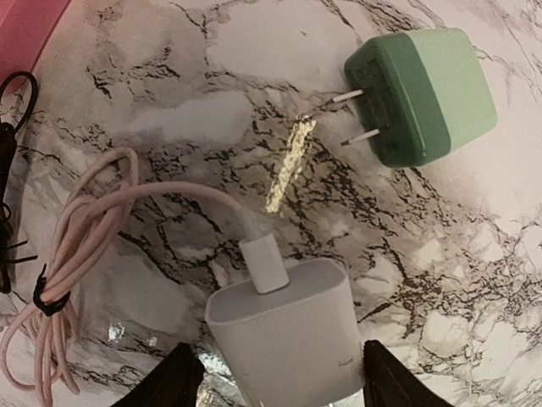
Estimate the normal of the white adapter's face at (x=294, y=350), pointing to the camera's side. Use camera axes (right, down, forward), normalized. x=0.09, y=0.00, z=-1.00
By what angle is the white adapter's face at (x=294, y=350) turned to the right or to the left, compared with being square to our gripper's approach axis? to the right by 7°
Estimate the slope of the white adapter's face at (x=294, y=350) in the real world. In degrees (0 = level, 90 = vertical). 6°
